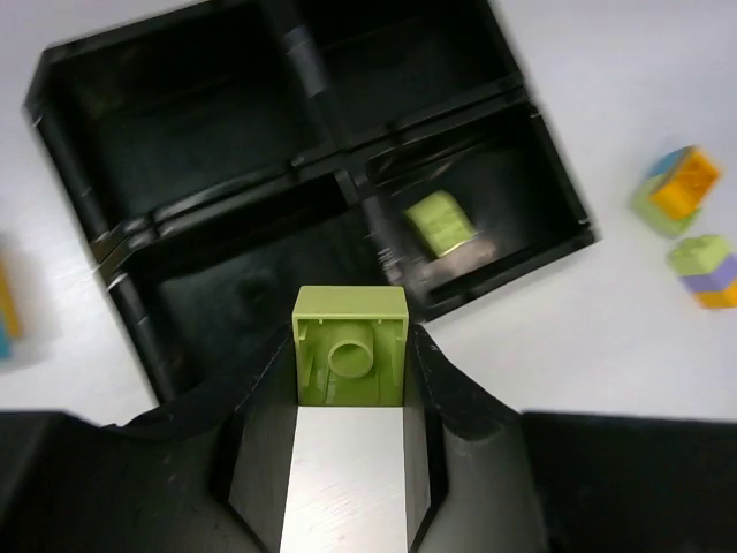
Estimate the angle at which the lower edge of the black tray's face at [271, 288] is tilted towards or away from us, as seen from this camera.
Towards by 3 deg.
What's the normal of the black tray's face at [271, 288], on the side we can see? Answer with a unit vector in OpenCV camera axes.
[0.17, -0.08, -0.98]
